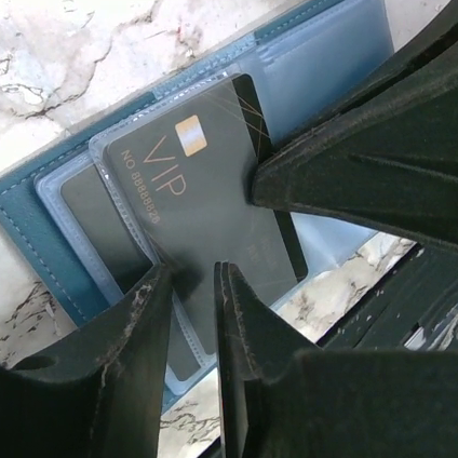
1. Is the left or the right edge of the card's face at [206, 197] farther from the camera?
Right
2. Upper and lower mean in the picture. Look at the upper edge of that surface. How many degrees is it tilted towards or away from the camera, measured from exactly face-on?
12 deg towards
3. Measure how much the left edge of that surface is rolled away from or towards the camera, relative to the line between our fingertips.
31 deg towards
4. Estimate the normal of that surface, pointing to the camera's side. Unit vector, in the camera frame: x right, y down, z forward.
(0.54, 0.23, -0.81)
